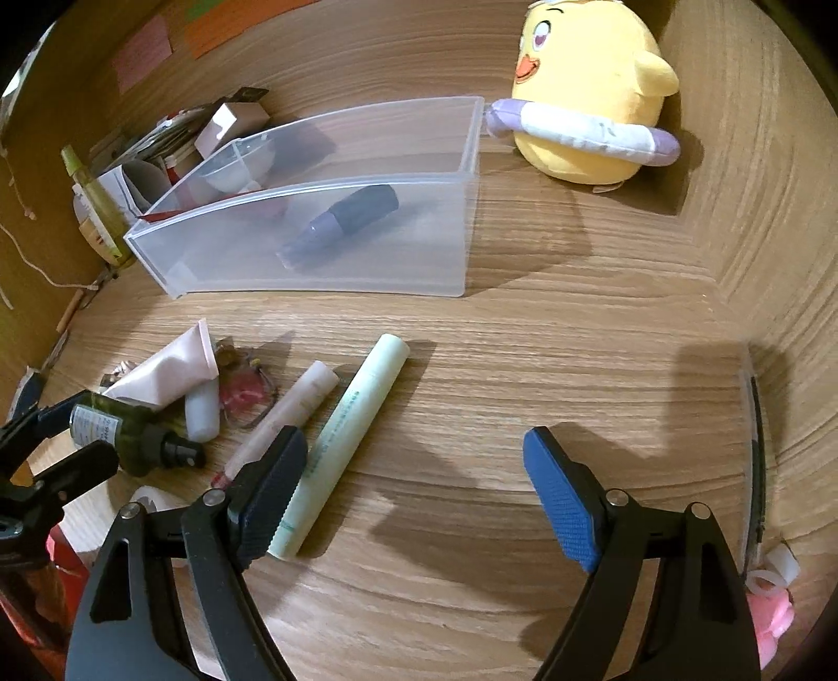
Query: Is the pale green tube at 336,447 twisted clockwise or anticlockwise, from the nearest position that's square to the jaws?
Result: clockwise
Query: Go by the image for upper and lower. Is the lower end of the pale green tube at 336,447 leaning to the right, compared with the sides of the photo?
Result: no
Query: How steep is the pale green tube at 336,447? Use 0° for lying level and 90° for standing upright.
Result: 0°
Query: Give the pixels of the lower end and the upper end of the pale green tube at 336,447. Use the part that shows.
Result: 277,558 and 397,337
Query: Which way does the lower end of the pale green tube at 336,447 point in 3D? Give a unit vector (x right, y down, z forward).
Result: [-0.40, 0.77, -0.50]
